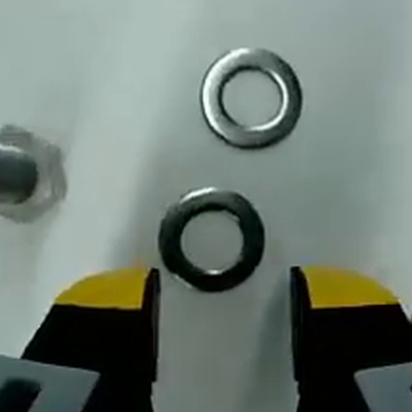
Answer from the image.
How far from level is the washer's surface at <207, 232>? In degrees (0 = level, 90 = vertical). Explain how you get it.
Normal (right, down, forward): (0.07, 0.08, -0.99)
Up: (0.06, 0.05, -1.00)
Result: 2 deg

